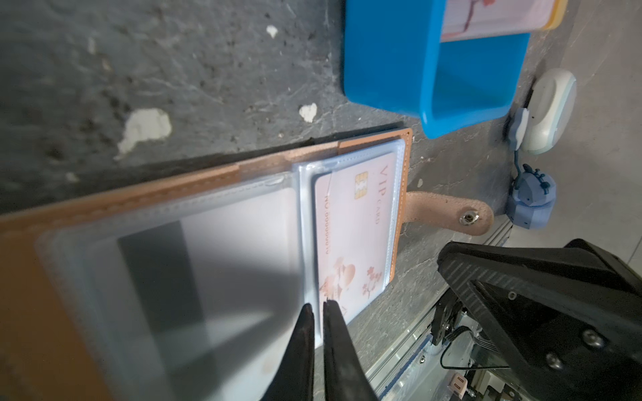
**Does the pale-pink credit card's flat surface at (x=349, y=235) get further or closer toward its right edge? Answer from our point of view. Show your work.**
Normal (right, down, forward): x=0.64, y=0.31, z=-0.70
Result: Further

